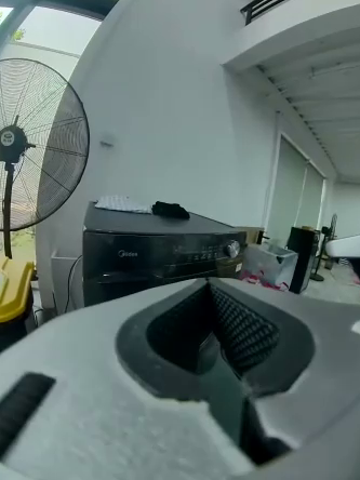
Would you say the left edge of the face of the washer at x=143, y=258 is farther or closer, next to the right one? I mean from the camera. closer
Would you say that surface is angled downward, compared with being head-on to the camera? yes
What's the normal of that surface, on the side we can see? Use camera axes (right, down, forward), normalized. x=0.48, y=0.32, z=-0.82
